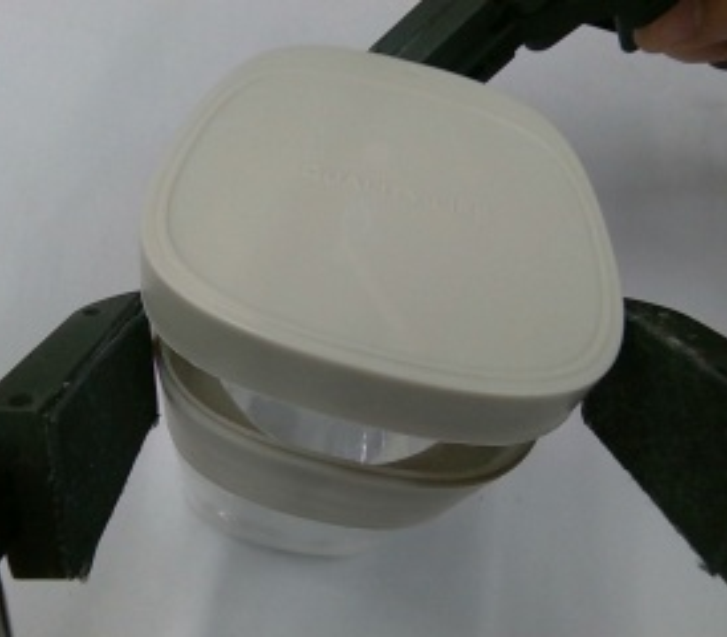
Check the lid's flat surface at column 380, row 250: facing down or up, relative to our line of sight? up
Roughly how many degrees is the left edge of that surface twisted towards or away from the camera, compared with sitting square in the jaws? 8 deg towards
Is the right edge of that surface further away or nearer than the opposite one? further away
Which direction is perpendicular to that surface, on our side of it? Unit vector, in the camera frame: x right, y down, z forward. [0.21, -0.55, -0.81]
